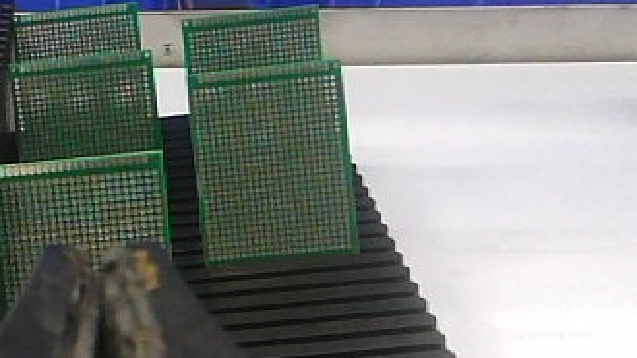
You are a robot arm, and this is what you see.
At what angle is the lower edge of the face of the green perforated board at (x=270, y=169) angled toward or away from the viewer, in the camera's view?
7 degrees away
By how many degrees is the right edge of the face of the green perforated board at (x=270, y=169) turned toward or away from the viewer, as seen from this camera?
11 degrees away
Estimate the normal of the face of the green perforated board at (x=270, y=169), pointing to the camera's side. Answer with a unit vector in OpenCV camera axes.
(0.24, 0.14, -0.96)
